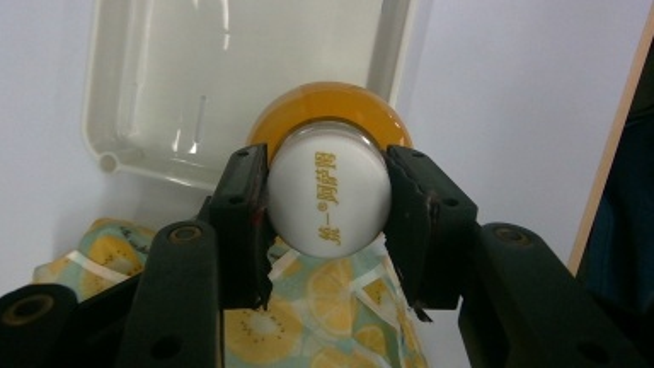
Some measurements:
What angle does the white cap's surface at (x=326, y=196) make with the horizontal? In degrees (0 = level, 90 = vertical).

4°

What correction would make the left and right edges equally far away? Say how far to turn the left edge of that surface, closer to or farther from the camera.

turn it farther from the camera by 1°

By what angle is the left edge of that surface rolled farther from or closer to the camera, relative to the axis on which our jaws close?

farther by 4°

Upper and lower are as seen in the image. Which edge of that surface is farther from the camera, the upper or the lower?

lower

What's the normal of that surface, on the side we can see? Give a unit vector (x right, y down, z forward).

[0.01, 0.26, -0.97]

